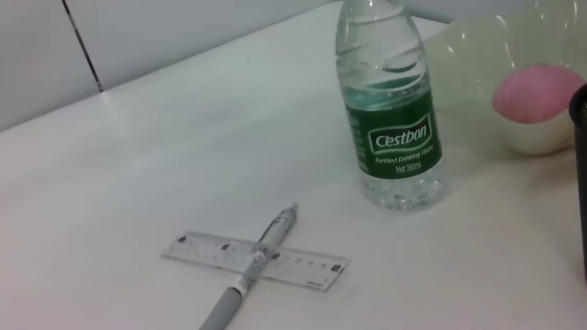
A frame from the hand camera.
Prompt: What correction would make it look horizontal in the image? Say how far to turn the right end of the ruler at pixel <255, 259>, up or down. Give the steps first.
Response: Ends: right <347, 277>; left <164, 241>
Result: Turn it 11° up

